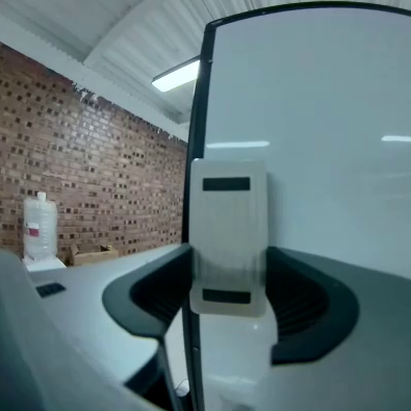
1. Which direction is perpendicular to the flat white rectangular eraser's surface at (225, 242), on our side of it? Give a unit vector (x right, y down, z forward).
(-0.29, 0.09, -0.95)
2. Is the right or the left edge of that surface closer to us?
Right
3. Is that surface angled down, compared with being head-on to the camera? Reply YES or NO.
YES
